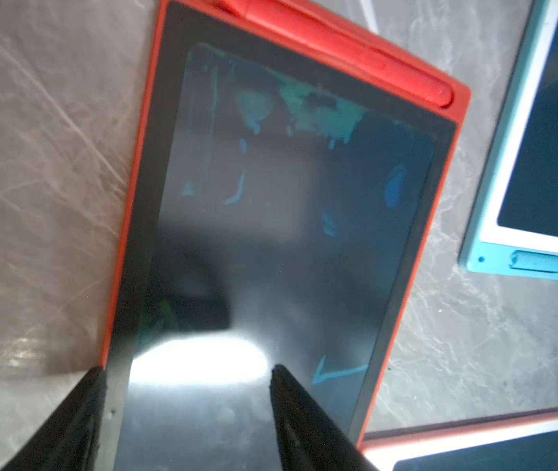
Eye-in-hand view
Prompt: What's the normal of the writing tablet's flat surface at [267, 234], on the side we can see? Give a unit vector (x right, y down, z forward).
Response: [0.54, 0.21, -0.82]

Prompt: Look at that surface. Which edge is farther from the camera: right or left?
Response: right

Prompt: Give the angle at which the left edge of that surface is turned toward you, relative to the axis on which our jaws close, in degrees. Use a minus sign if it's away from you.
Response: 14

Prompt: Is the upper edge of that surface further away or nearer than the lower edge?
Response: nearer

